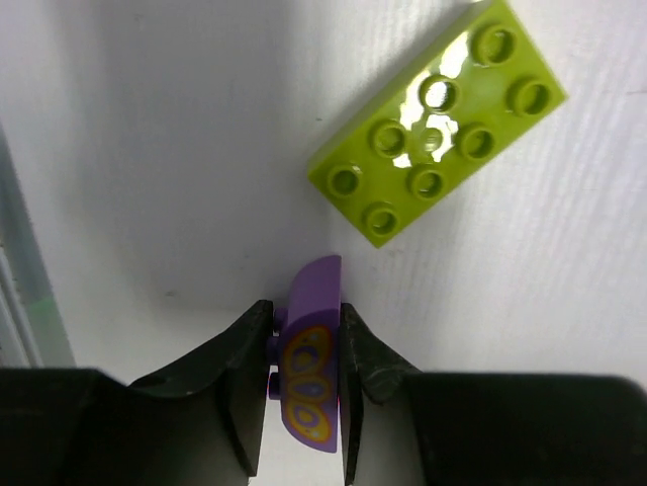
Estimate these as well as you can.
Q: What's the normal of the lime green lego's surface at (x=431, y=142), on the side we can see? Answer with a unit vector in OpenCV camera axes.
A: [-0.05, 0.46, -0.89]
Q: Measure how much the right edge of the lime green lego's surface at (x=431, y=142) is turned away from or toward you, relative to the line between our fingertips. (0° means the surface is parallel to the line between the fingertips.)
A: 3° toward
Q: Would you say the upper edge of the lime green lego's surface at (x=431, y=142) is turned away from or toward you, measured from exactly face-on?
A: Toward
